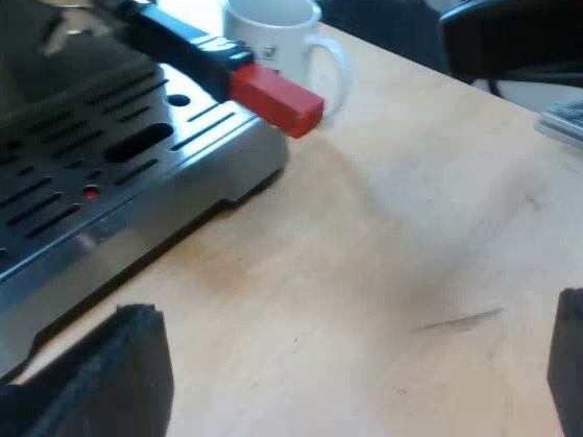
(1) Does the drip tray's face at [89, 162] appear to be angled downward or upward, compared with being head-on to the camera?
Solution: up
